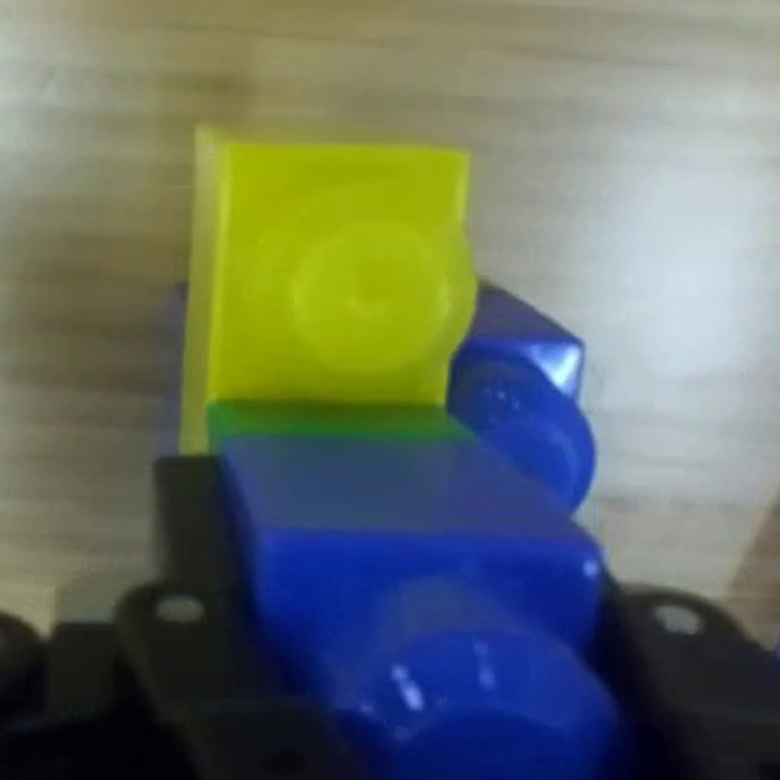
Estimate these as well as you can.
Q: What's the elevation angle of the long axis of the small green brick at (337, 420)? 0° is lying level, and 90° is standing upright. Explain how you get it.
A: Ends: left (208, 416); right (469, 425)
Axis, right to left (right, down, forward): (-0.99, -0.03, -0.13)
Up: (0.21, 0.29, -0.93)
Result: 6°
